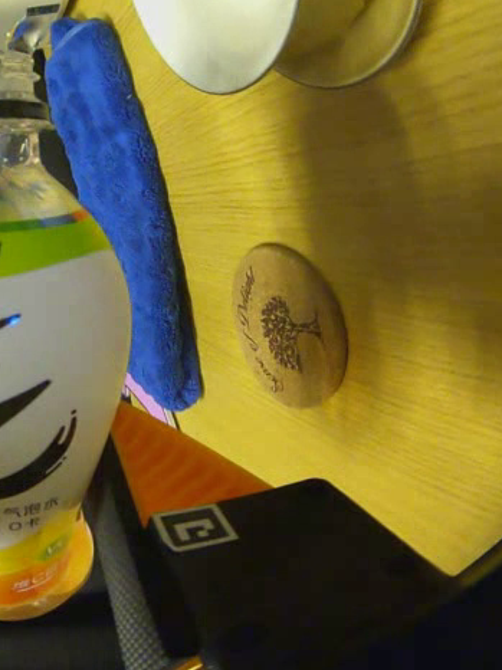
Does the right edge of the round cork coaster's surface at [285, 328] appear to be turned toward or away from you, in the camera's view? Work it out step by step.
Normal (right, down, forward): x=-0.81, y=0.35, z=-0.47
Result: Toward me.

